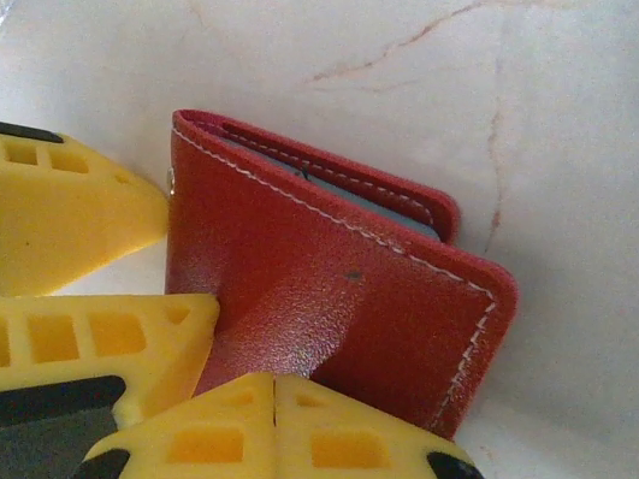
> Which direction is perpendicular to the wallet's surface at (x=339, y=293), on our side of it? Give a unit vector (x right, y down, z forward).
(-0.60, 0.26, -0.76)
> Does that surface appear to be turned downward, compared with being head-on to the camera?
yes
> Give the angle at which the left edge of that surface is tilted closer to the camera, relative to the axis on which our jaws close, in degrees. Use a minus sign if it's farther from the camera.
-42
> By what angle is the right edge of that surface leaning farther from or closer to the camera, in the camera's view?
closer to the camera by 37 degrees
